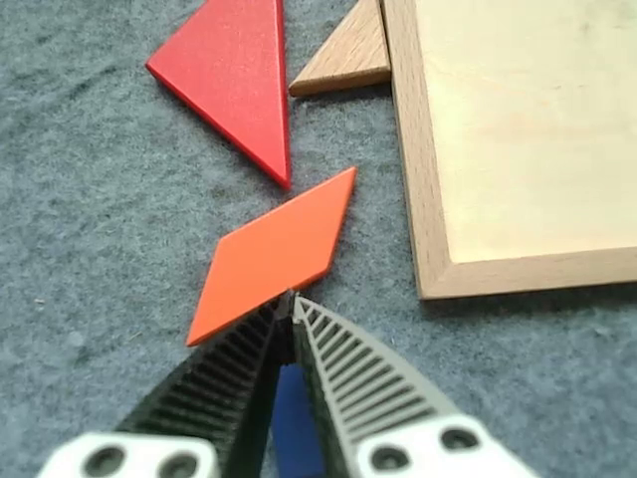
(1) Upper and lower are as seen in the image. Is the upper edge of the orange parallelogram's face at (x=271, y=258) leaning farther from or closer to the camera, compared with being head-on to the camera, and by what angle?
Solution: 11 degrees farther
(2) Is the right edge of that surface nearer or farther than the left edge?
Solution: nearer
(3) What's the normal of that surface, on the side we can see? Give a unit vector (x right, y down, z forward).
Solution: x=-0.10, y=-0.22, z=-0.97
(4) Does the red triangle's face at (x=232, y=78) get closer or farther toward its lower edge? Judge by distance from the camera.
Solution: closer
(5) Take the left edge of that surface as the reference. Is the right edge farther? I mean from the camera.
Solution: no
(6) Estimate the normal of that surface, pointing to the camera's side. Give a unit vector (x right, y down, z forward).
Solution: x=-0.09, y=-0.22, z=-0.97
